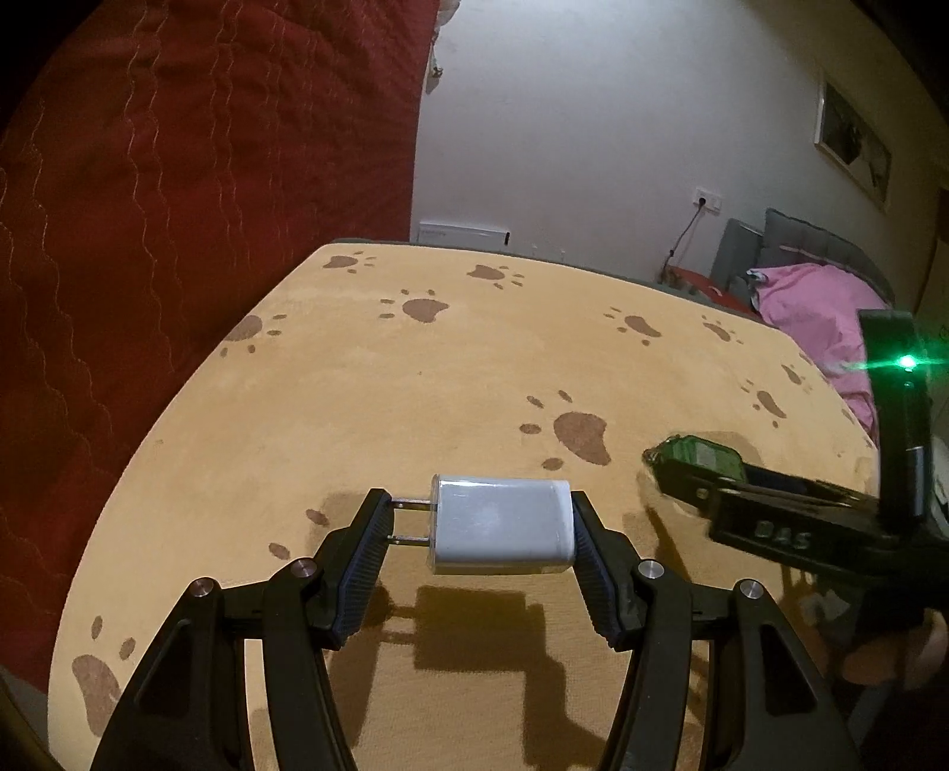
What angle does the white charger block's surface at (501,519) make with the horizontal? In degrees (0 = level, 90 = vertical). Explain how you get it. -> Normal (right, down, forward): (0.06, -0.65, -0.75)
Up: (0.13, -0.77, -0.63)
Result: 10°
